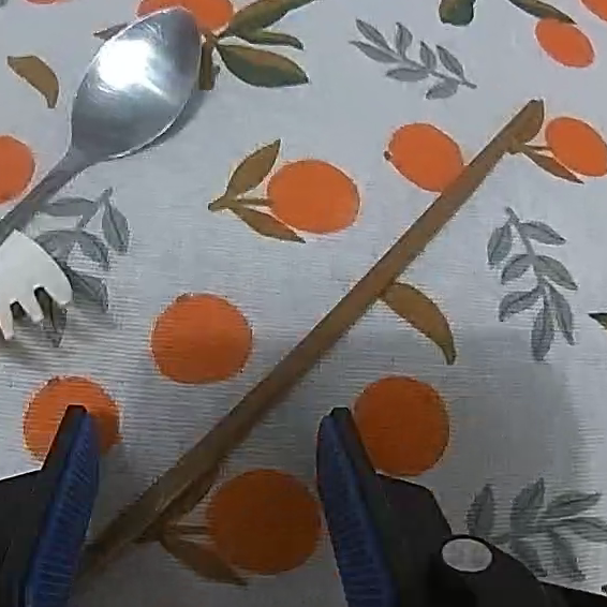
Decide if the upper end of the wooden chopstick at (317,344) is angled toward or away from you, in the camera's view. Away.
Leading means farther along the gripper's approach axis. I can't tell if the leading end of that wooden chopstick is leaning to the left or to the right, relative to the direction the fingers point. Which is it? Right.
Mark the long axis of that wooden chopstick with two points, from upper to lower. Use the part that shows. (535,96) and (81,576)
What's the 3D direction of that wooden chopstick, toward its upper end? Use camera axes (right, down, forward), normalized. [0.65, -0.65, 0.39]
